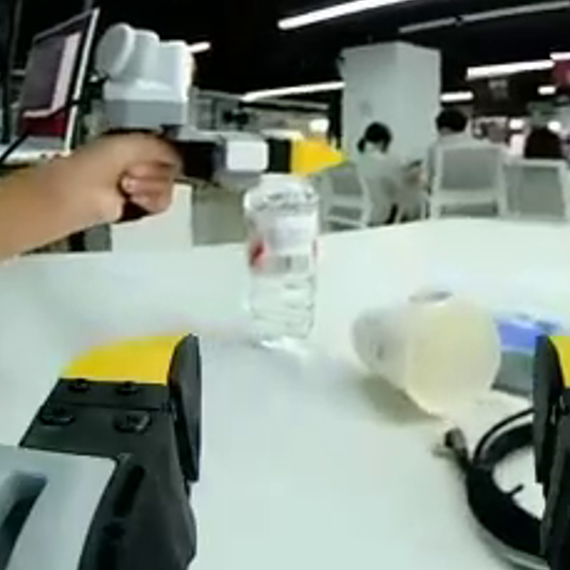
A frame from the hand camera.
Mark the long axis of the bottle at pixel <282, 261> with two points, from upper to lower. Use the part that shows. <285, 176> and <279, 345>
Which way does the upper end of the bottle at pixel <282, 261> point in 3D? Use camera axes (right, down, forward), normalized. (0.04, -0.94, -0.33)
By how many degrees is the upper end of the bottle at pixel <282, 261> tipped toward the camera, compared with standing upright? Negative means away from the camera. 5
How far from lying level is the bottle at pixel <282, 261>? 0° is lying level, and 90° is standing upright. 84°
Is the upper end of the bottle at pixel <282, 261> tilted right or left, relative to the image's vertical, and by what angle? right by 2°
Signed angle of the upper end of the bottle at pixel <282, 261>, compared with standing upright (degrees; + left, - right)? -2
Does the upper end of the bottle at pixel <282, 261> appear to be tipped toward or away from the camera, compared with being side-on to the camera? toward the camera
